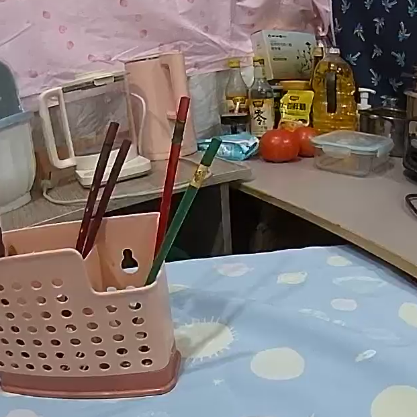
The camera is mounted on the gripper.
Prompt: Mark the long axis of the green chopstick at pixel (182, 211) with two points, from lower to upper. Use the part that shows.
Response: (147, 286) and (219, 137)

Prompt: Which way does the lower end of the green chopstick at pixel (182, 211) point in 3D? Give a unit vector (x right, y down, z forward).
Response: [-0.43, 0.87, 0.25]

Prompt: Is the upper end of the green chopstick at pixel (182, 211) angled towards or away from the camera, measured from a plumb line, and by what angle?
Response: 0 deg.

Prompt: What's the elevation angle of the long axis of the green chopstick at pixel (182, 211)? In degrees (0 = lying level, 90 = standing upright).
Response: 60 deg.

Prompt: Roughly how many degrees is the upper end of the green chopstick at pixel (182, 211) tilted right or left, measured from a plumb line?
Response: 30 deg right.

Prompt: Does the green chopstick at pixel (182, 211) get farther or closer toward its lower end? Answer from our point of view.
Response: Farther.

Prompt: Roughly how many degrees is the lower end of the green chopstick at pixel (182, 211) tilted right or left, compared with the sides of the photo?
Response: 26 deg left.

